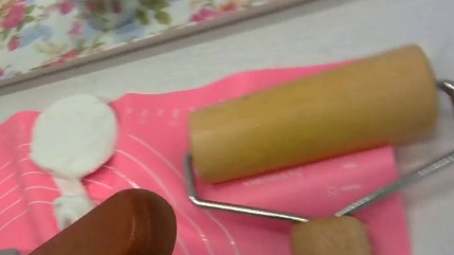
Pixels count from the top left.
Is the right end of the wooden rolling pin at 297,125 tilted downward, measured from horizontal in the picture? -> No
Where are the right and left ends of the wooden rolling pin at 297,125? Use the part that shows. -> 436,83 and 192,156
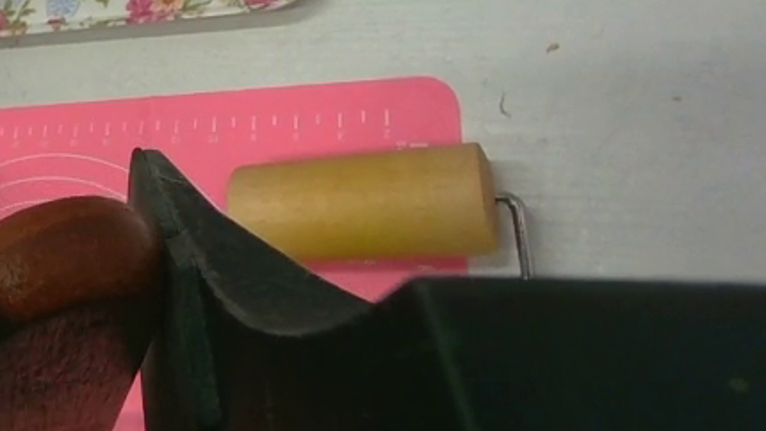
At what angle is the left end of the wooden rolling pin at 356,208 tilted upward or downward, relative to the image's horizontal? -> 0°
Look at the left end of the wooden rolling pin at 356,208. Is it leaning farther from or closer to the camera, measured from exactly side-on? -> Farther from the camera
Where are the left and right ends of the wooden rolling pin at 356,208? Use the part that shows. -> 226,209 and 498,207
